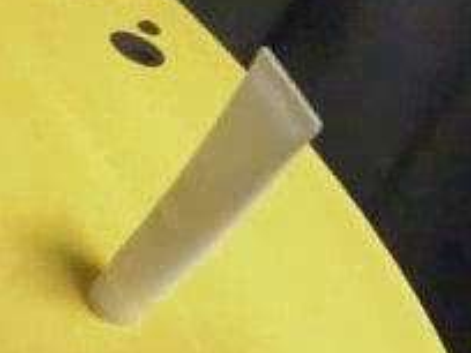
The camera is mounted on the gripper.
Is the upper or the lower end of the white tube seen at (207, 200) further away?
the lower end
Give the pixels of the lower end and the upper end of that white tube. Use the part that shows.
(97, 316) and (301, 75)
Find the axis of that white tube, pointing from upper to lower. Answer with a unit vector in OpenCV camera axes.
(-0.54, 0.66, 0.52)
